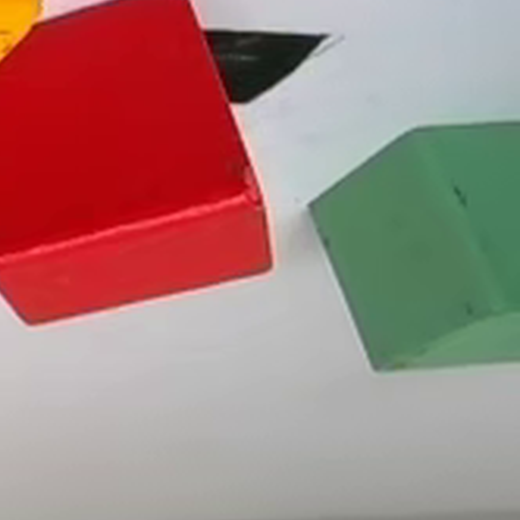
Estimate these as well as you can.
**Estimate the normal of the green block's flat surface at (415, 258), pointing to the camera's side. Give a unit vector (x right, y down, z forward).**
(-0.84, 0.09, -0.54)

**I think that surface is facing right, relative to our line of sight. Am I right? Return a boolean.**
False

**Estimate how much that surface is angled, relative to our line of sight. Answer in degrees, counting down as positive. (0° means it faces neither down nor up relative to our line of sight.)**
8

